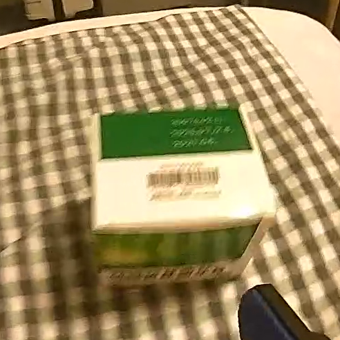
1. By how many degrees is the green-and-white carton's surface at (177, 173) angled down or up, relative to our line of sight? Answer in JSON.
{"direction": "up", "degrees": 34}
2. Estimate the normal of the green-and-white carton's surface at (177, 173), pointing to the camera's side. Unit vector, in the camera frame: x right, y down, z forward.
(0.07, -0.56, -0.82)
